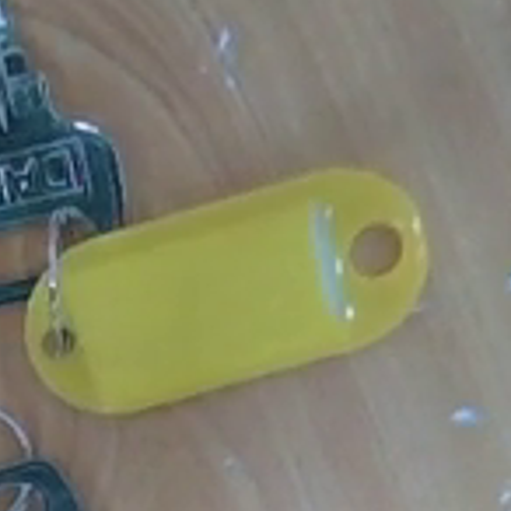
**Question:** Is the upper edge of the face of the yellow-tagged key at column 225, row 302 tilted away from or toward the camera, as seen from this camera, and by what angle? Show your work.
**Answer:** Normal (right, down, forward): (0.15, 0.06, -0.99)
Result: toward the camera by 5 deg

